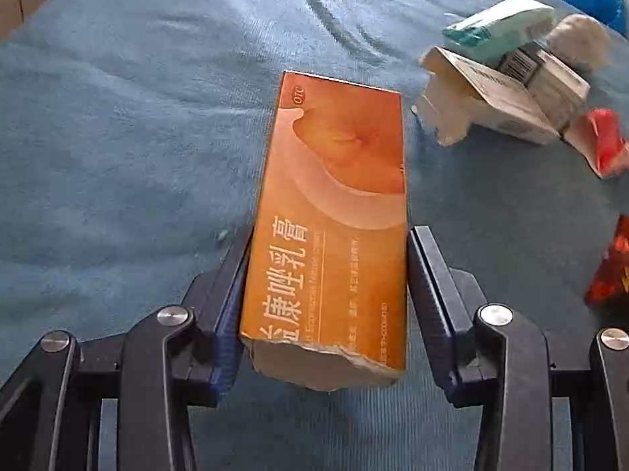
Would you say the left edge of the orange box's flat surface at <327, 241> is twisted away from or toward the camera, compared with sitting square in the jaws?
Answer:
toward
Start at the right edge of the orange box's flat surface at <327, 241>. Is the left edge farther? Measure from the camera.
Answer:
no
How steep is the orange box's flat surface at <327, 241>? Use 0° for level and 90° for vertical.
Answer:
1°
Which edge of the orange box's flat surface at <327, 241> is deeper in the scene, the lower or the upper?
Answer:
upper
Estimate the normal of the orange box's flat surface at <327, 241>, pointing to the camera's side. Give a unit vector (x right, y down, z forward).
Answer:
[0.28, -0.46, -0.84]
